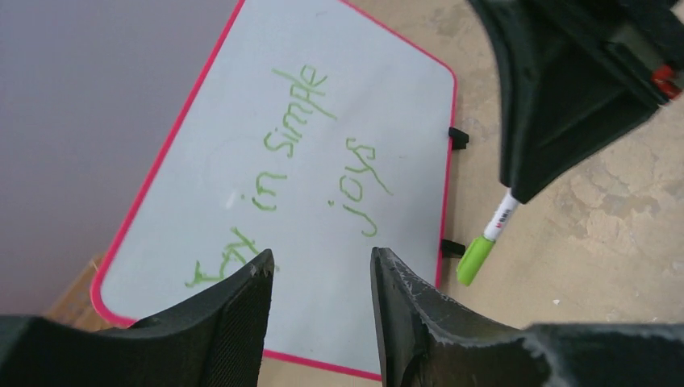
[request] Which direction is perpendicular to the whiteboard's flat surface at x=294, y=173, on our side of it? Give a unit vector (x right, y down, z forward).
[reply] x=0.44, y=-0.30, z=-0.85
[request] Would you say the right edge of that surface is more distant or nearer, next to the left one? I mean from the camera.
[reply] More distant.
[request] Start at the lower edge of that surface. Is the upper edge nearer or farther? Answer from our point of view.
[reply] Farther.
